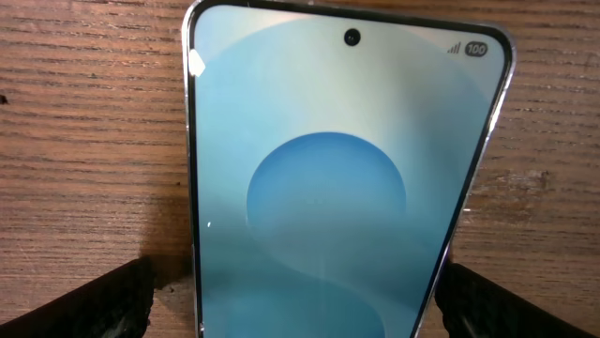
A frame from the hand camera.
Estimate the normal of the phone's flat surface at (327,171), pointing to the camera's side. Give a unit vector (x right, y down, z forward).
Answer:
x=0.00, y=0.37, z=-0.93
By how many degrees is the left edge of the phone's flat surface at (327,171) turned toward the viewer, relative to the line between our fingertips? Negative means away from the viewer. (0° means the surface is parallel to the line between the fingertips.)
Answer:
0
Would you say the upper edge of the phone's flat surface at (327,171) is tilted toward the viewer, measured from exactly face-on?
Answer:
yes
